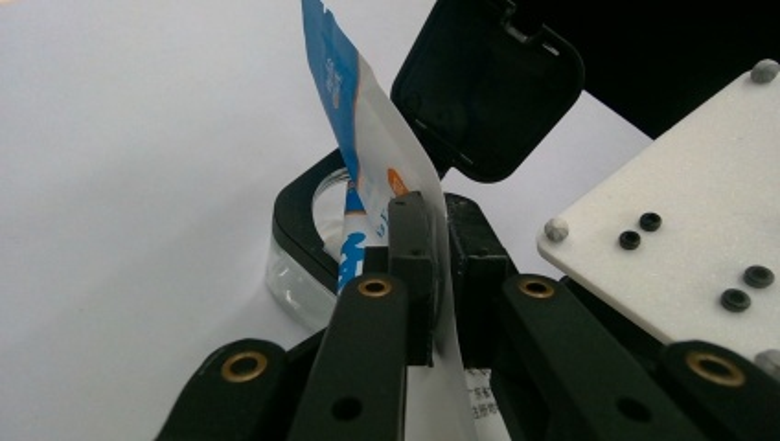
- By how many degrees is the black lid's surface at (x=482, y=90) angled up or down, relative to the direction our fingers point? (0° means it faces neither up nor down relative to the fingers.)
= down by 13°
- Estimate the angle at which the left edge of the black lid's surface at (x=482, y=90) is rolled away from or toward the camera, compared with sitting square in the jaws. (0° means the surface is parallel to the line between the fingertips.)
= away from the camera by 28°
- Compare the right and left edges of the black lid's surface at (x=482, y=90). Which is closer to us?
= the right edge
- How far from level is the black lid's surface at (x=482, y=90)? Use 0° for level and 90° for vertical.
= 76°
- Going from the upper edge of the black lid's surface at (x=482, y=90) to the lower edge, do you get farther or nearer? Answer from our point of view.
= farther
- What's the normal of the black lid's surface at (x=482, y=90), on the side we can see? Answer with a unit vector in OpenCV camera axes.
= x=-0.48, y=0.45, z=-0.76
